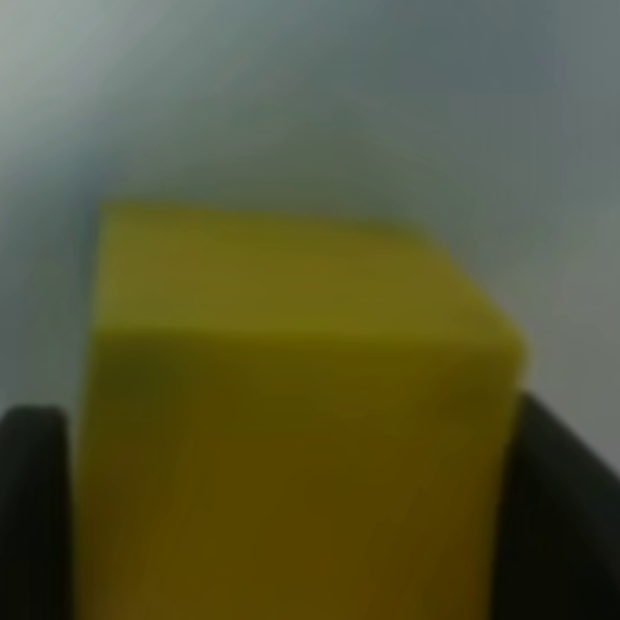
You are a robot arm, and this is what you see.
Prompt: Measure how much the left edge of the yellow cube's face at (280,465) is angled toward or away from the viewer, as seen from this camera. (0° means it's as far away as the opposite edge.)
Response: 7 degrees toward

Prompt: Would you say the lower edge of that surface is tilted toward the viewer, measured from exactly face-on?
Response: no

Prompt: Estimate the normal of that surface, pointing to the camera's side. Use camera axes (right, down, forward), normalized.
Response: [0.14, 0.35, -0.93]

